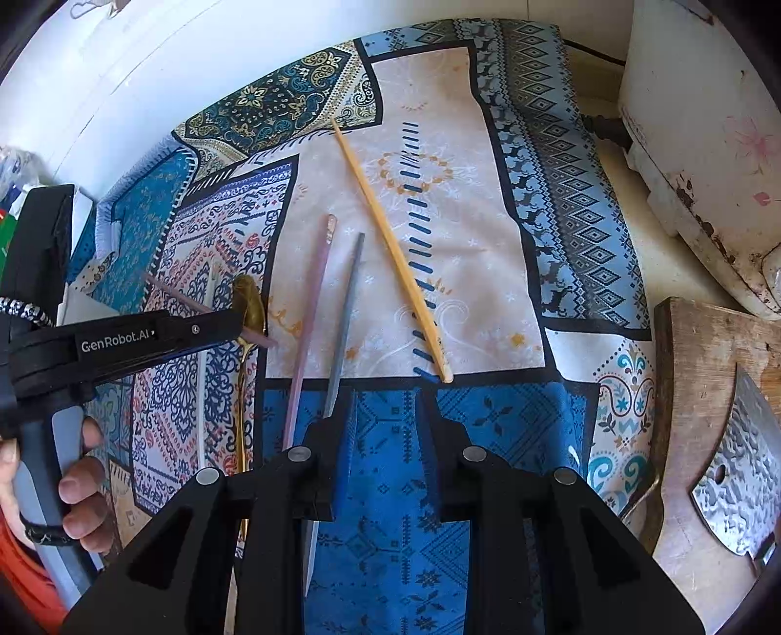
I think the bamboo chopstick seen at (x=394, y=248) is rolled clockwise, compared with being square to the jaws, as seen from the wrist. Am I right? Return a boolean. False
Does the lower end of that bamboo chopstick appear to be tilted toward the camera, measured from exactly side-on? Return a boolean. True
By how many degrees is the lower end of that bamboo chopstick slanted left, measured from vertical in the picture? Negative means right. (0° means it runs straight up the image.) -24
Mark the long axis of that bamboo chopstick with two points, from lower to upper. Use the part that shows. (x=450, y=382) and (x=331, y=119)
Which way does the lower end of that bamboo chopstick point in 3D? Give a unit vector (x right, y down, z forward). [0.34, 0.88, -0.34]
